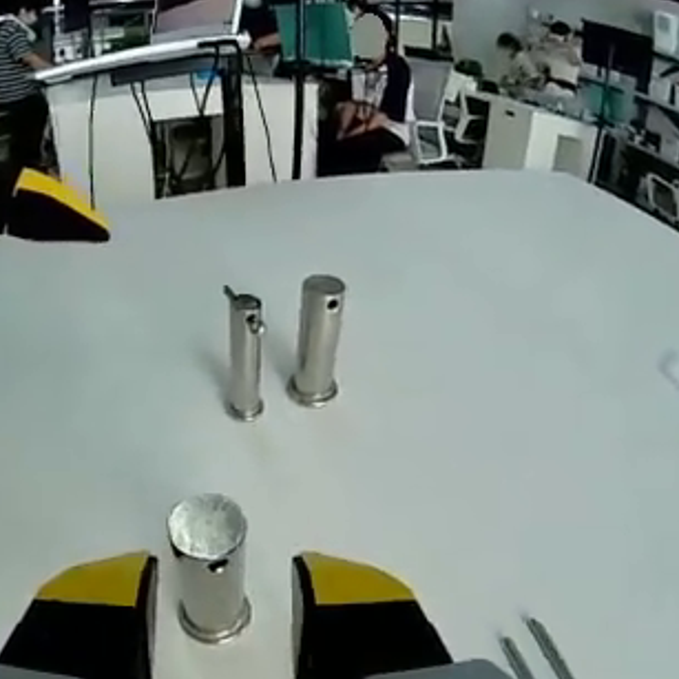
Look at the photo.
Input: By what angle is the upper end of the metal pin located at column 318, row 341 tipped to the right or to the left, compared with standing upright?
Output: 0°.
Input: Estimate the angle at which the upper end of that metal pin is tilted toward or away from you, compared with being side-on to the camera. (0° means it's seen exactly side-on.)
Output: Toward me by 36°.
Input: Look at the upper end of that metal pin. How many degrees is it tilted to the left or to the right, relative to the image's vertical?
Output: To the right by 7°.
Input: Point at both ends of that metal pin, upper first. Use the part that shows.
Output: column 325, row 276 and column 309, row 406
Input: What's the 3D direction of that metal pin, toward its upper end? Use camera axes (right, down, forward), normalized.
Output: [0.13, -0.81, -0.57]
